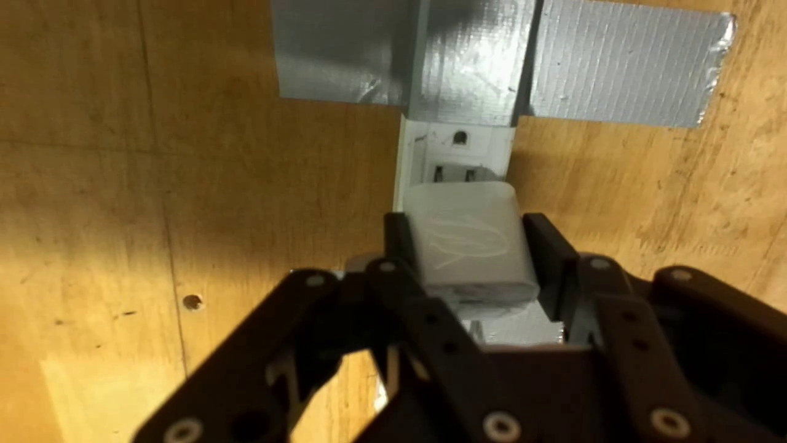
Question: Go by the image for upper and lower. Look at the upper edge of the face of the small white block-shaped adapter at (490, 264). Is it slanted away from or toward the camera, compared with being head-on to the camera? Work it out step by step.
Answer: Normal (right, down, forward): [-0.10, -0.65, -0.76]
Result: away from the camera

